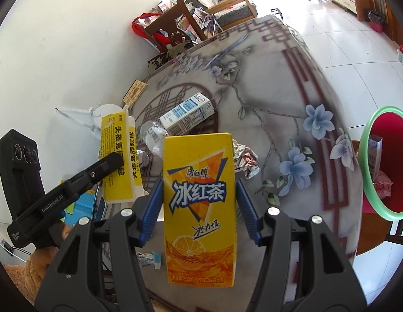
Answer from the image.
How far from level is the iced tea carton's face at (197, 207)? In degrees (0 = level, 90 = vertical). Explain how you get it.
Normal (right, down, forward): x=-0.11, y=-0.17, z=-0.98
Up: x=-0.57, y=-0.34, z=-0.75
Result: 31 degrees
